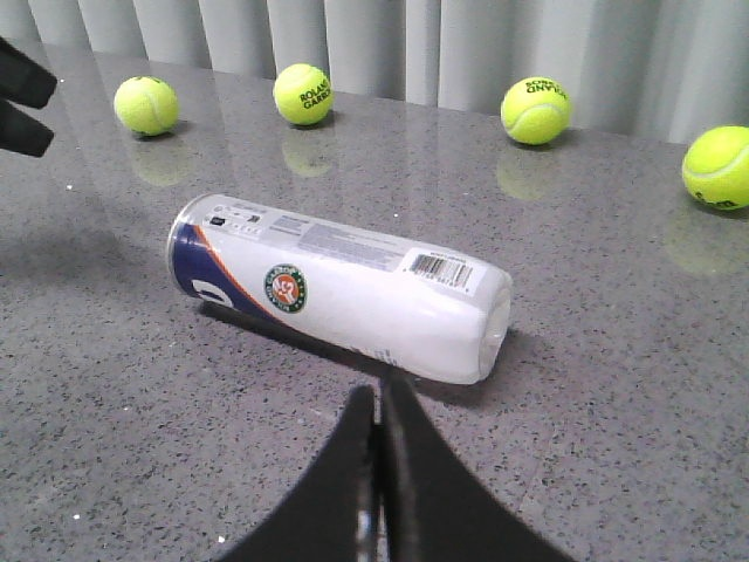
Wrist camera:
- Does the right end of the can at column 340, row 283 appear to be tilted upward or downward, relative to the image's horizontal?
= down
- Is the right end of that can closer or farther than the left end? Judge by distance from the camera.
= closer
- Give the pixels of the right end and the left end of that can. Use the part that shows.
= column 504, row 337 and column 171, row 228
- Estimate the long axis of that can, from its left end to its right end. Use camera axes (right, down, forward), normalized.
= (0.89, 0.28, -0.36)
